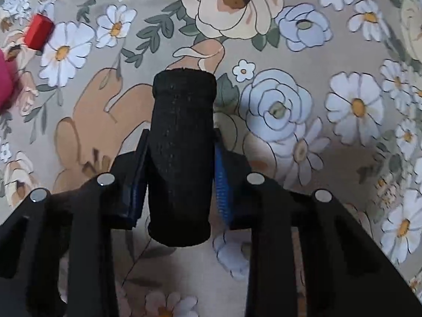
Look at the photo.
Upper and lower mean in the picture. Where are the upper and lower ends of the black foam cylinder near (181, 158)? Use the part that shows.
(180, 68) and (182, 246)
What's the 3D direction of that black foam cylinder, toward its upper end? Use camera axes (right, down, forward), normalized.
(-0.03, -1.00, -0.04)
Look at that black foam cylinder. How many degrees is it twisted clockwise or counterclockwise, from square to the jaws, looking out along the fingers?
counterclockwise by 1°
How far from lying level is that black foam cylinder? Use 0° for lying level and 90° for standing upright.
2°
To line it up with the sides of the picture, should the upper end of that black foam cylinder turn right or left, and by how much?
turn it right by 1°
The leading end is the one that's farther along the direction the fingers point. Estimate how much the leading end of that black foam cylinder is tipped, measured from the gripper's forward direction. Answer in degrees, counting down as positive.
-58
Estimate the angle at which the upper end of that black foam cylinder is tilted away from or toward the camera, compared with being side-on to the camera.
toward by 3°
